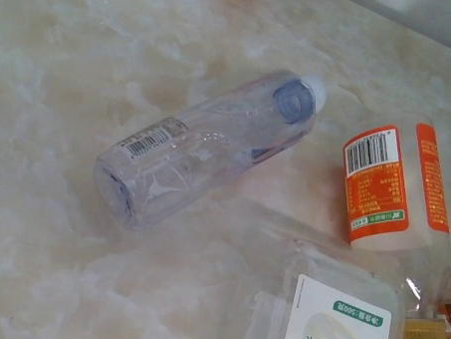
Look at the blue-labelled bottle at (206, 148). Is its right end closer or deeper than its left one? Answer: Deeper.
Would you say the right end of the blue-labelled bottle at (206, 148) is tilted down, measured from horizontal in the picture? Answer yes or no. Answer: No.
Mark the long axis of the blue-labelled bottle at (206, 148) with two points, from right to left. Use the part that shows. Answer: (321, 82) and (106, 205)
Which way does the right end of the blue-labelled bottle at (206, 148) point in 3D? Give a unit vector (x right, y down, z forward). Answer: [0.66, -0.40, 0.64]
